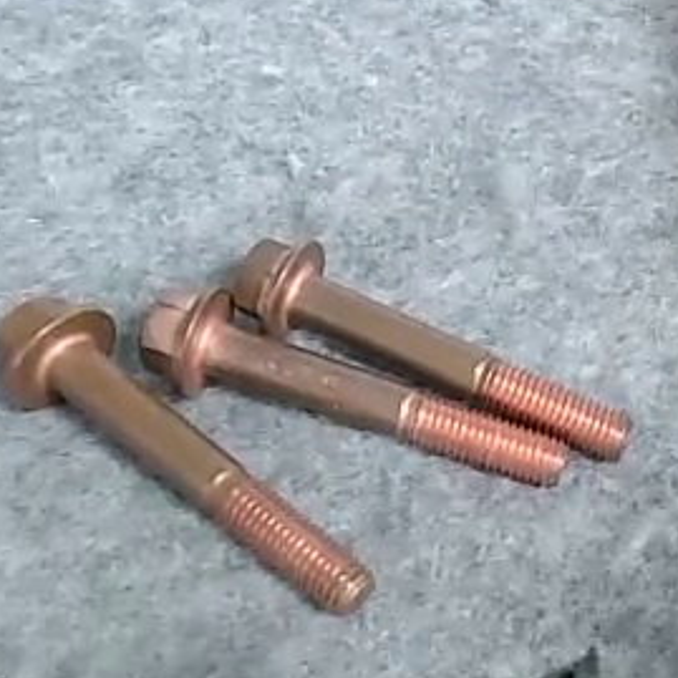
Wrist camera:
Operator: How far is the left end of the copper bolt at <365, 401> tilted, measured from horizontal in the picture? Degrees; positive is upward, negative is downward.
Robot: 19
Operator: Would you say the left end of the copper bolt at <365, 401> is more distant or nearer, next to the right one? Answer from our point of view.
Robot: More distant
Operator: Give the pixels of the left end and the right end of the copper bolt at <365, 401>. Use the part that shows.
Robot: <143, 325> and <564, 468>
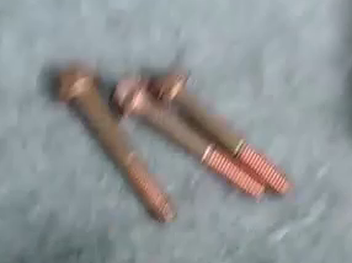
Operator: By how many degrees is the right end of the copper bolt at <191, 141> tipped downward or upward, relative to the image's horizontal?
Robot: 37 deg down
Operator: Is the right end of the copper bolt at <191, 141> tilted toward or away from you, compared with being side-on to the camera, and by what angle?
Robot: 2 deg toward
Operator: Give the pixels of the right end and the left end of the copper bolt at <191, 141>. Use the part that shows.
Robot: <261, 194> and <118, 85>
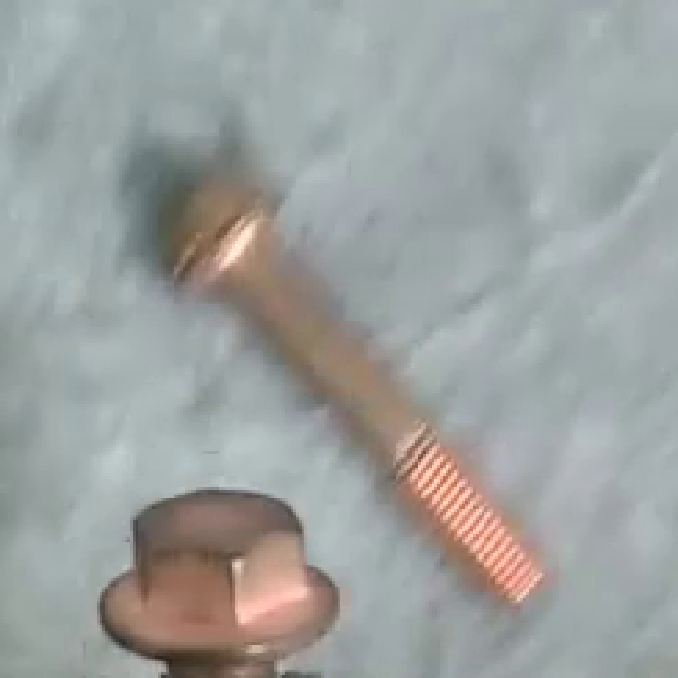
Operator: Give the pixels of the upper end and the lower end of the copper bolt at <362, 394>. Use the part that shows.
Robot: <190, 192> and <532, 592>
